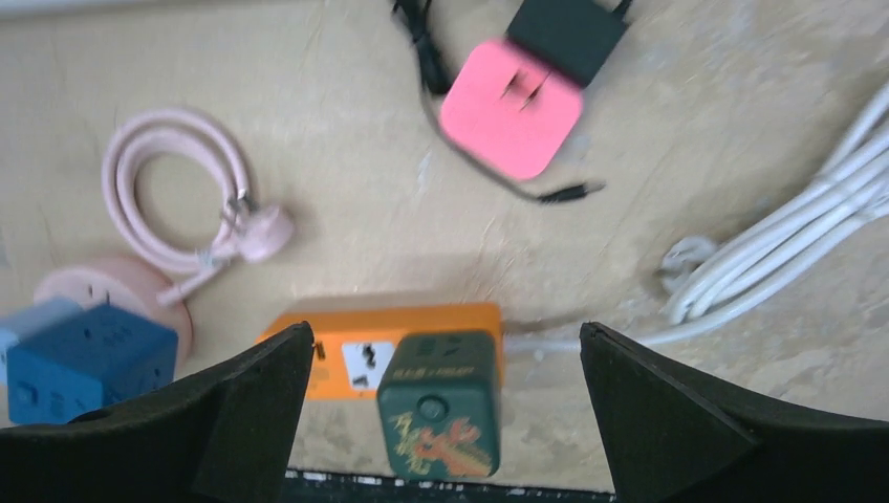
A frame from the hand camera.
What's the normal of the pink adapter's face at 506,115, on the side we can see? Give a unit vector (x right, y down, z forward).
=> (-0.16, 0.30, -0.94)
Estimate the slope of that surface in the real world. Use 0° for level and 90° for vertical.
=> 0°
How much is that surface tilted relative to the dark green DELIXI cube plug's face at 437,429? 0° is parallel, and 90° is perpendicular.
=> 2°
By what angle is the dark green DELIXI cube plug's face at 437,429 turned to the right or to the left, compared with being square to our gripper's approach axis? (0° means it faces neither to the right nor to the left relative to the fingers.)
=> 8° left
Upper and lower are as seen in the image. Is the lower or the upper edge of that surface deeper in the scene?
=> Lower
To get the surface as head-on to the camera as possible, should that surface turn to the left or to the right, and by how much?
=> Turn it 11° right
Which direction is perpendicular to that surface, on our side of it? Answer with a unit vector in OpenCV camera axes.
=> (-0.14, 0.28, -0.95)
